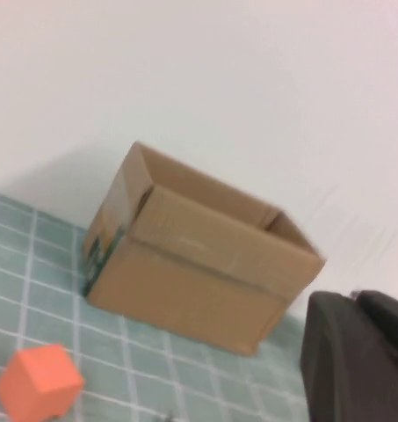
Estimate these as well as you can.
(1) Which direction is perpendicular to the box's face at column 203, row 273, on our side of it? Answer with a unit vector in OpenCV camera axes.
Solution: [0.24, 0.48, -0.85]
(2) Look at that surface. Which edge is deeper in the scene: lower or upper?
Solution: Lower
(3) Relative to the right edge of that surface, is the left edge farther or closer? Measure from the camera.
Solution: Closer
